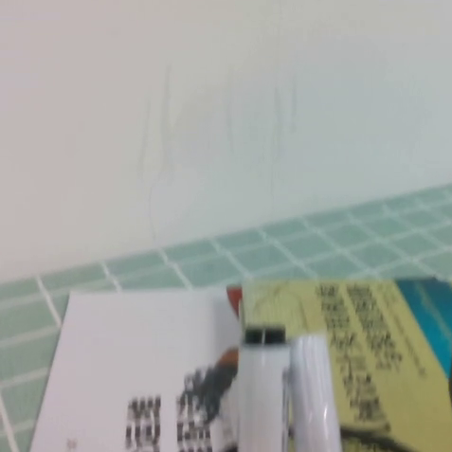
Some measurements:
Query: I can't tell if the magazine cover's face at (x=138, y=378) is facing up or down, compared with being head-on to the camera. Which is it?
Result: Up
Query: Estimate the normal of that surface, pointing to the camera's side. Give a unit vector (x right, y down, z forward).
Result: x=0.01, y=-0.90, z=-0.44
